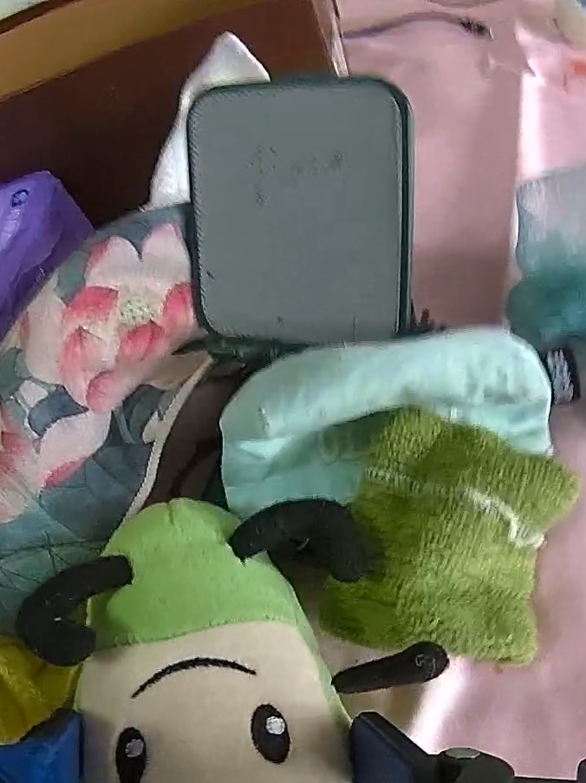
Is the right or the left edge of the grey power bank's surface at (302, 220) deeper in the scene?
left
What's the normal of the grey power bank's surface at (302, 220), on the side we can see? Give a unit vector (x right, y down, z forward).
(-0.40, 0.31, -0.86)
